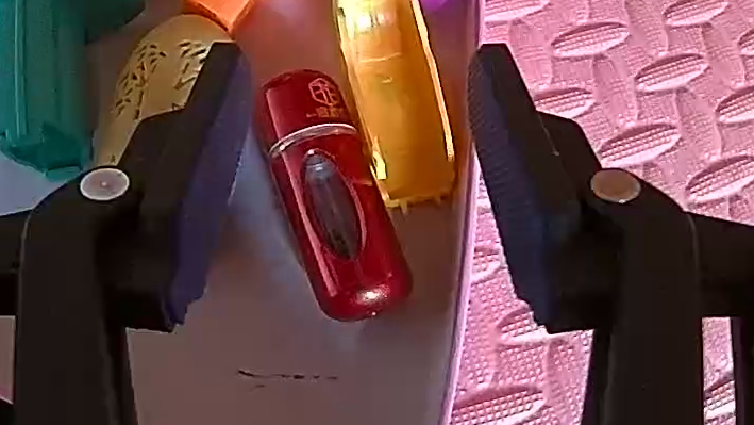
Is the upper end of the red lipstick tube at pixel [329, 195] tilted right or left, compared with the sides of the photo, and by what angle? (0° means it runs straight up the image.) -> left by 18°
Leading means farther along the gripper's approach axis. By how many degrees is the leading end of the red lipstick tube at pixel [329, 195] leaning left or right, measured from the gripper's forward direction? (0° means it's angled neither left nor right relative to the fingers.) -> left by 19°
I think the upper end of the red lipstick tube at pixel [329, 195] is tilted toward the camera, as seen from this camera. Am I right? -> no
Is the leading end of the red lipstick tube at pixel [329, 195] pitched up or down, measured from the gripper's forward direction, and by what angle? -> up by 26°
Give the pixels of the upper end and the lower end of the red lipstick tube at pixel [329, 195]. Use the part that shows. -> [292, 71] and [370, 316]
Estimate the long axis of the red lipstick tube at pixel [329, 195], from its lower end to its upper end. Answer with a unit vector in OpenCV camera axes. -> [-0.31, -0.90, 0.32]
